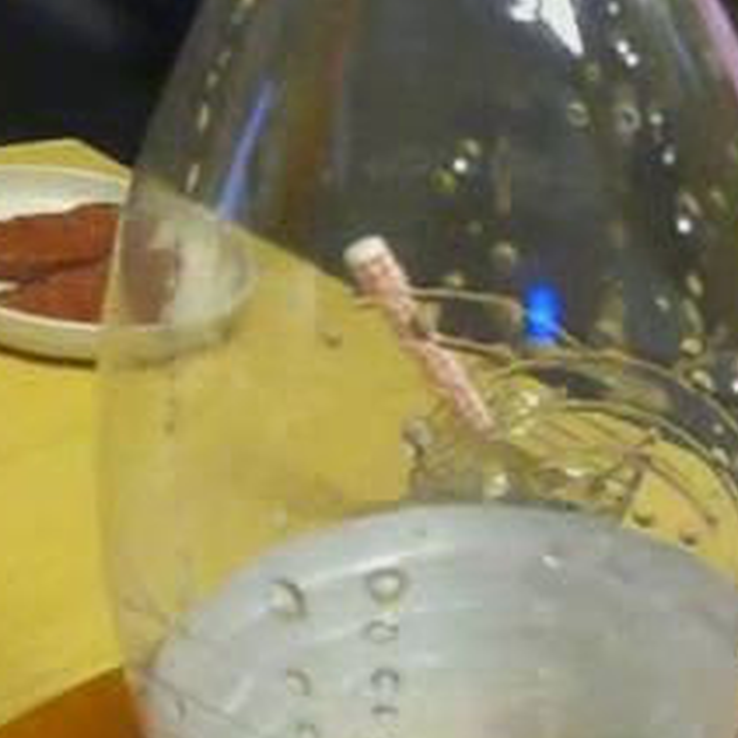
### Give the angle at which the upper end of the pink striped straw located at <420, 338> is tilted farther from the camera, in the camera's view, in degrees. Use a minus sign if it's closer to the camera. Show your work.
Ends: upper <353, 242>; lower <489, 434>
Axis, lower to upper (right, down, forward): [-0.52, -0.84, -0.12]
Result: -7

